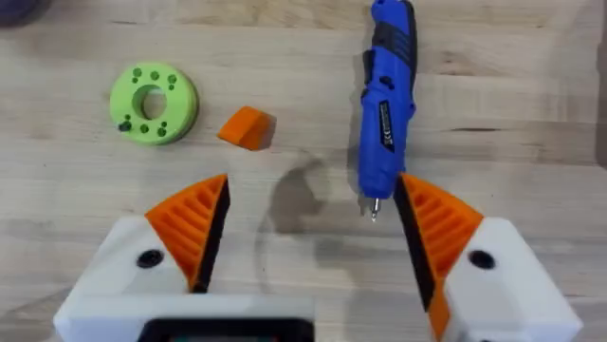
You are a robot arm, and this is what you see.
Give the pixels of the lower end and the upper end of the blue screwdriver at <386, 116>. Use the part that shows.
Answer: <374, 220> and <398, 0>
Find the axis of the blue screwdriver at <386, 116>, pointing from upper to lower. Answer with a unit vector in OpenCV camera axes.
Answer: x=-0.12, y=0.99, z=-0.06
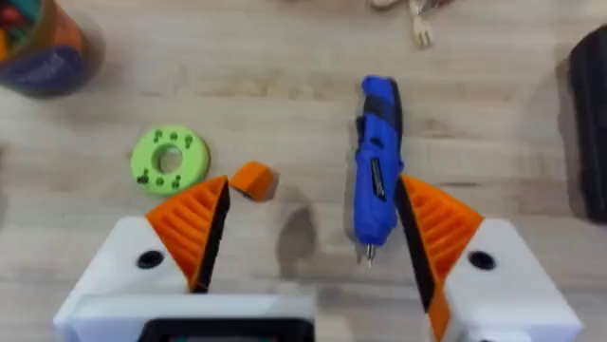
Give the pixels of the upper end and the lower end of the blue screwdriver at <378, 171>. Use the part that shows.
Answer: <384, 76> and <371, 266>
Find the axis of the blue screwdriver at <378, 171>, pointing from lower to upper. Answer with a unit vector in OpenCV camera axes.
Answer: x=0.13, y=-0.95, z=0.27
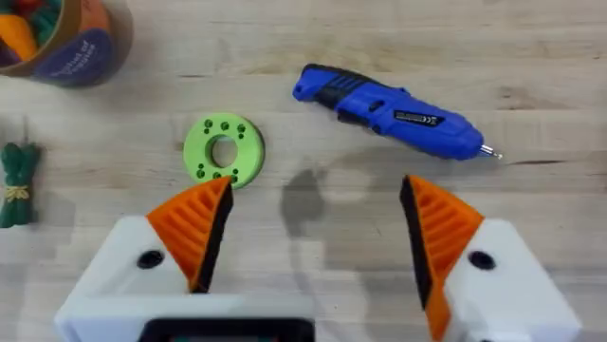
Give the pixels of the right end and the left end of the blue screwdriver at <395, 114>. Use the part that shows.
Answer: <501, 158> and <299, 74>
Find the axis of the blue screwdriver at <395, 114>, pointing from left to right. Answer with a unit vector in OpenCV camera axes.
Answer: x=0.90, y=0.41, z=-0.13
